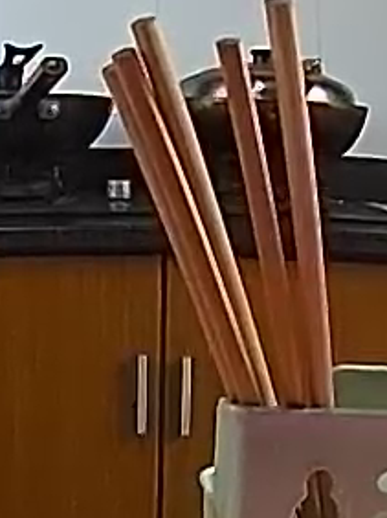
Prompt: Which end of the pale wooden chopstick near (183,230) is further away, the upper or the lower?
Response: the lower end

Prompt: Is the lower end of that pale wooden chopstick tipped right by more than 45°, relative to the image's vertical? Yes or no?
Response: no

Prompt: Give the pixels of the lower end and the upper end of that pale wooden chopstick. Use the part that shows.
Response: (248,408) and (114,54)

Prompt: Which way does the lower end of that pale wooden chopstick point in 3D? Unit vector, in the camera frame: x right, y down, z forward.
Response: [0.31, 0.86, 0.41]

